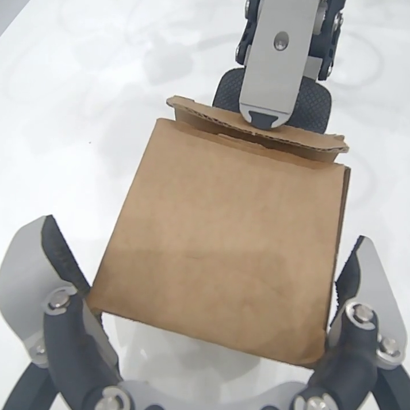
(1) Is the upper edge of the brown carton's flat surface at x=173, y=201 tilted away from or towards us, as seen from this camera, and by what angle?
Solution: away by 28 deg
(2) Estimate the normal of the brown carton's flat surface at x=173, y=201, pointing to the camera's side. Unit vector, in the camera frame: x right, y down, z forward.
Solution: [0.08, -0.46, -0.88]
